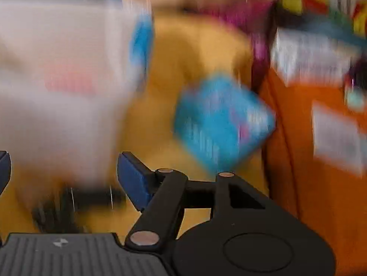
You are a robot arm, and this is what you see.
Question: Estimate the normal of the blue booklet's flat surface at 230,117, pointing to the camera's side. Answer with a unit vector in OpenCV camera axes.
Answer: x=0.18, y=-0.61, z=-0.77

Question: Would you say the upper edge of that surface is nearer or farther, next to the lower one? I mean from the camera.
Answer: Farther.

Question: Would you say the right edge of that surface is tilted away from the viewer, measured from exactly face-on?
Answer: Yep.

